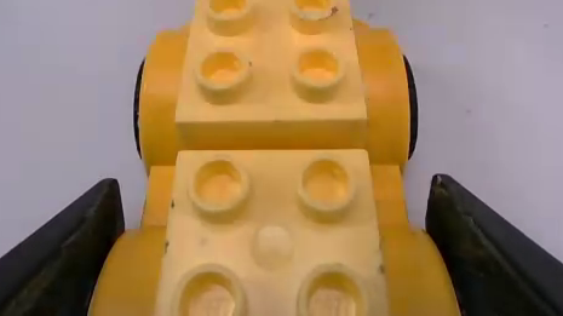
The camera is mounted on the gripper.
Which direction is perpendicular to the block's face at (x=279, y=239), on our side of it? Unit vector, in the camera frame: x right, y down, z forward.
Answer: x=-0.02, y=-0.45, z=-0.89
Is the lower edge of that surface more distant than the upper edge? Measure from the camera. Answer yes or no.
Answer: no
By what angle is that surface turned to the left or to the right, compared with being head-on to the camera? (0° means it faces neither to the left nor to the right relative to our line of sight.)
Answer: 1 degree left
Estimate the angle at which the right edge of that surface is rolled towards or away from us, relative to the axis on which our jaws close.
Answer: 1 degree towards
